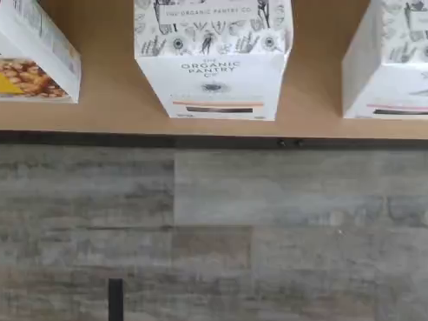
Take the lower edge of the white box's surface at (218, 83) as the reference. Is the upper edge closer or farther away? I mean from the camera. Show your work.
Normal (right, down, forward): x=-0.01, y=0.98, z=-0.21
Result: Closer
